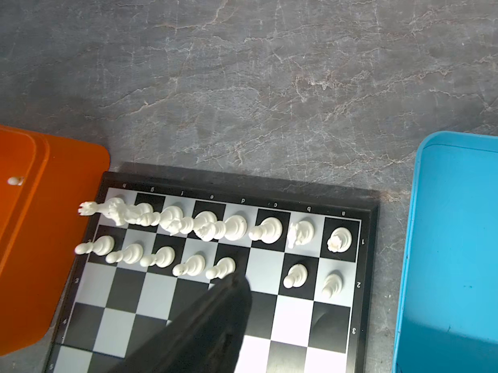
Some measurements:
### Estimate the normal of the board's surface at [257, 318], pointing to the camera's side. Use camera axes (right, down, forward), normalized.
(-0.52, -0.07, -0.85)

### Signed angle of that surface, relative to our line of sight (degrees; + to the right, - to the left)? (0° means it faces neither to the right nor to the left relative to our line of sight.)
-29

